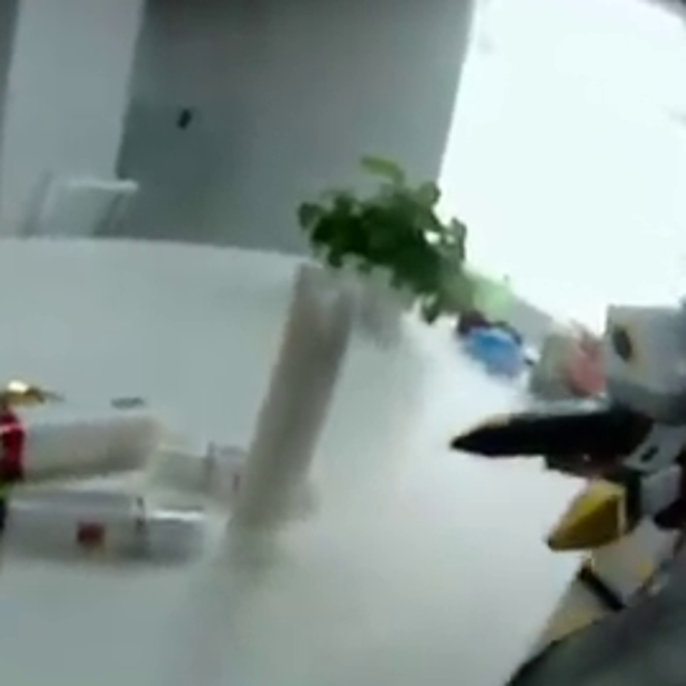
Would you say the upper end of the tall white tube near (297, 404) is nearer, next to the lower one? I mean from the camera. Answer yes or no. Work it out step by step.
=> Ends: upper (334, 270); lower (254, 538)
Axis, lower to upper (right, down, forward): x=0.29, y=-0.93, z=-0.22
Result: Yes.
